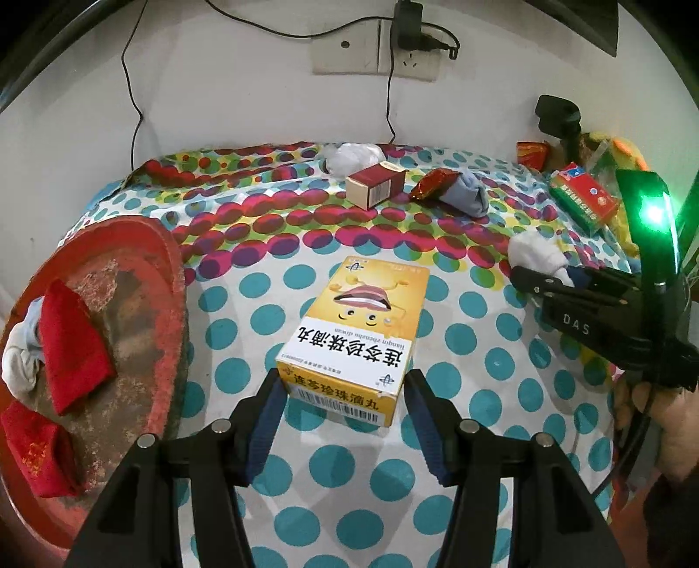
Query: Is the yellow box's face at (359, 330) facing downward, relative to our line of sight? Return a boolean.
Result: false
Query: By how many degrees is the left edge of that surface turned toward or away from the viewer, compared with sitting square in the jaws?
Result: 1° away from the viewer
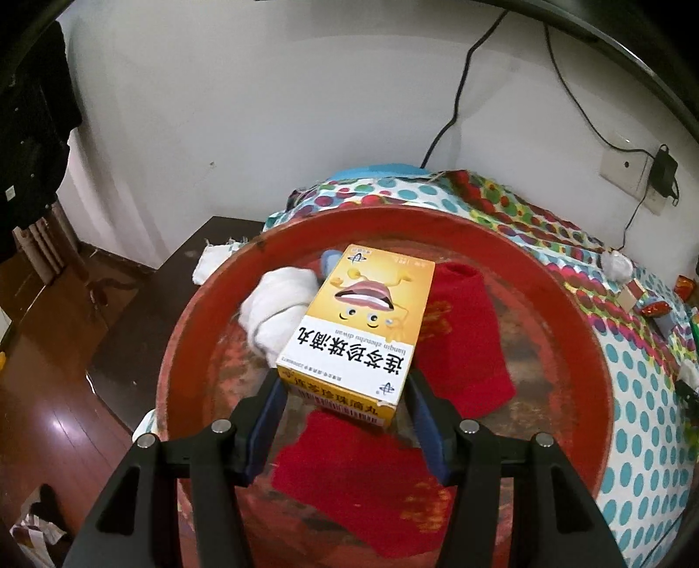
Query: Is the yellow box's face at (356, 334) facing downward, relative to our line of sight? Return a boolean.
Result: false
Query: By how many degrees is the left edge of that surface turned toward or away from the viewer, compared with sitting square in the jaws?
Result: 2° away from the viewer
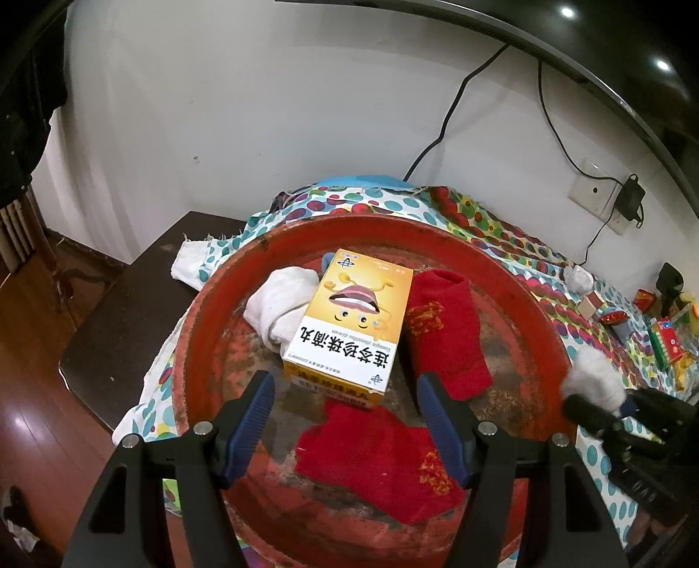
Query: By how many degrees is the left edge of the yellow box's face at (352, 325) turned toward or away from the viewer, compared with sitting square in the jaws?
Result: 5° toward the viewer
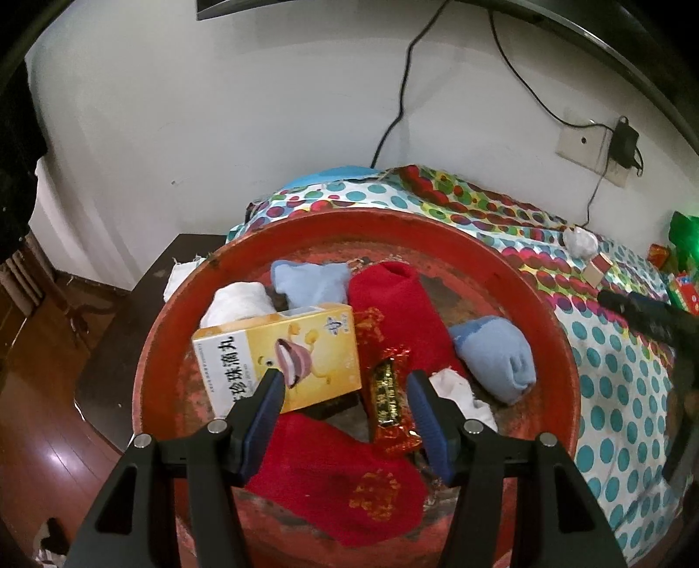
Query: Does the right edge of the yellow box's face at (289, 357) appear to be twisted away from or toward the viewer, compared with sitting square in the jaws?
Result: away from the viewer
